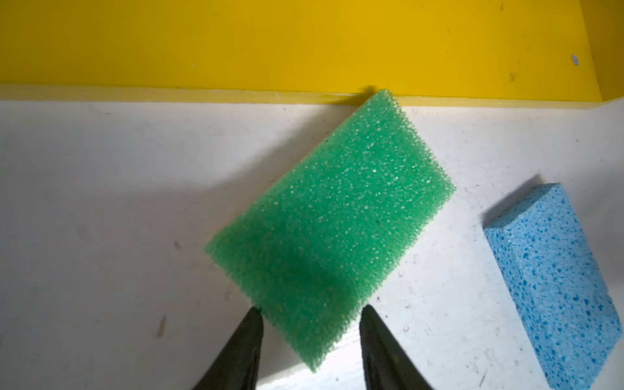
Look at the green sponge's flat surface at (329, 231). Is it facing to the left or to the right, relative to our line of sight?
right
